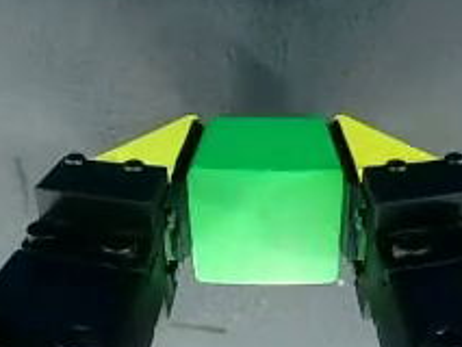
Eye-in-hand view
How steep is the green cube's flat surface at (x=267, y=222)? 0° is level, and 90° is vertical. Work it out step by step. Normal (right, down, forward): (-0.09, 0.42, -0.90)
Up: (-0.13, 0.47, -0.87)
Result: 4°.
